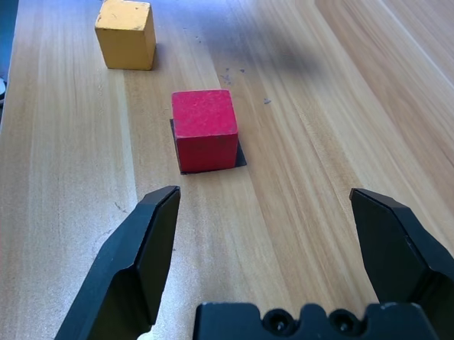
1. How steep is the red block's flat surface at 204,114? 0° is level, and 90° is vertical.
1 degree
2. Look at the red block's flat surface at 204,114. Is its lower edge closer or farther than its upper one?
closer
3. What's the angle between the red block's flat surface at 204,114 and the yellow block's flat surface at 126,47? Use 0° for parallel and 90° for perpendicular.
89 degrees
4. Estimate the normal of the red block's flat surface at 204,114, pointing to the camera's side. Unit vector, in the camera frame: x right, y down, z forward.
x=0.03, y=-0.54, z=-0.84
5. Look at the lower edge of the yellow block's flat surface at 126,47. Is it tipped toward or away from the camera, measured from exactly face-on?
away
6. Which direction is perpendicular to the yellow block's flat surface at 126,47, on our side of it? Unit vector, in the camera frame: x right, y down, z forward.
x=-0.01, y=0.83, z=-0.55
